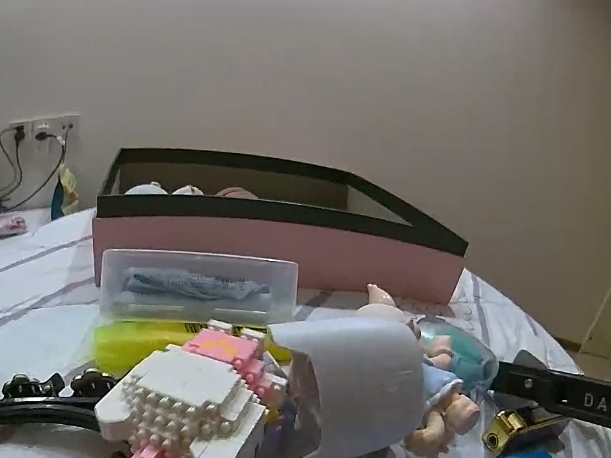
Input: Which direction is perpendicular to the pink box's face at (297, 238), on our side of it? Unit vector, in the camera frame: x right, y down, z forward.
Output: (0.36, 0.28, -0.89)
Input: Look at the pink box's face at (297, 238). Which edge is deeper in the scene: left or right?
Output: The right edge.
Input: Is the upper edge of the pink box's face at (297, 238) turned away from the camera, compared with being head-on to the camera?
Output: No.
